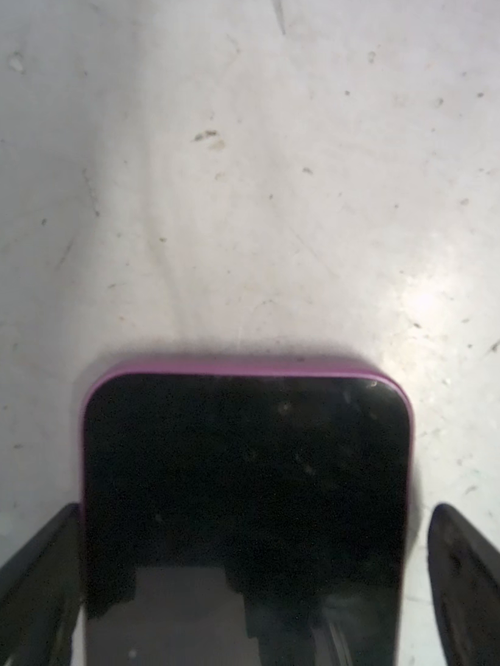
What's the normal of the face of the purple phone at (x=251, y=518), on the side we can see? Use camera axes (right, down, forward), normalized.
x=0.00, y=0.21, z=-0.98

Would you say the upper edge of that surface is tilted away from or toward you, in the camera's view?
toward me

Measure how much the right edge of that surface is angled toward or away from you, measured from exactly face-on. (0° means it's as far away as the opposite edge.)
away from me by 1°

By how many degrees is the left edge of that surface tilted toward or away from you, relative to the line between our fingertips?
toward me by 2°

